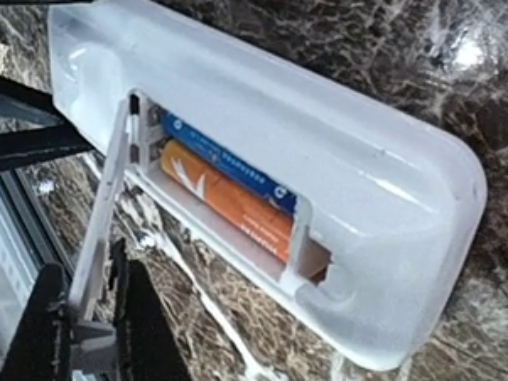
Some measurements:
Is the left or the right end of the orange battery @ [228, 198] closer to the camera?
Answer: the right end
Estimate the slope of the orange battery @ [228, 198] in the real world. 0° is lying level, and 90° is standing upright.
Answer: 5°
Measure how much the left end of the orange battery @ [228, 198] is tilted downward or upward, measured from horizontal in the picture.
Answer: upward by 36°
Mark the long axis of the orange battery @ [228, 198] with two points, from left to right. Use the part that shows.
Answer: [161, 149] and [296, 246]
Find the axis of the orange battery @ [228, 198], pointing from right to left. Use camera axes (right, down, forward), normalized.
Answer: (-0.75, -0.51, 0.42)
